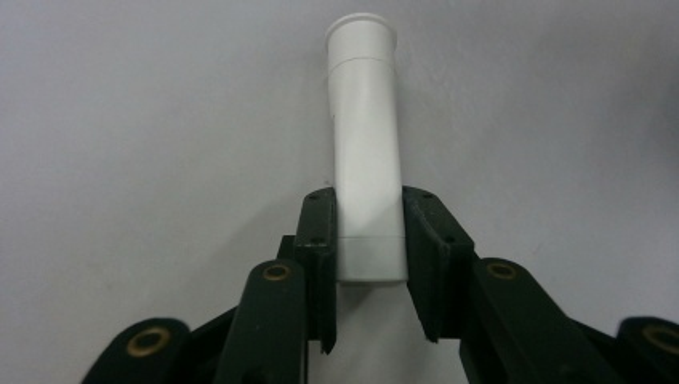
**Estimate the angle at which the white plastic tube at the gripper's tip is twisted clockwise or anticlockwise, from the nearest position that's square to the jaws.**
Anticlockwise by 2°

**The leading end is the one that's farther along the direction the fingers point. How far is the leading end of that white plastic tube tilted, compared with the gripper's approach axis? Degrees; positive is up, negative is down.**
54

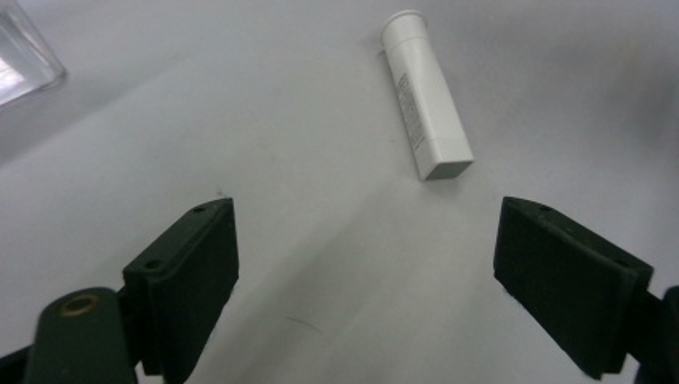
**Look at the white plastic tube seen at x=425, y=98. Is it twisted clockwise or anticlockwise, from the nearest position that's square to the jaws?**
Anticlockwise

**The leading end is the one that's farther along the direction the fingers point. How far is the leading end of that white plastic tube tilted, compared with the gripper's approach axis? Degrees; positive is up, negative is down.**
50

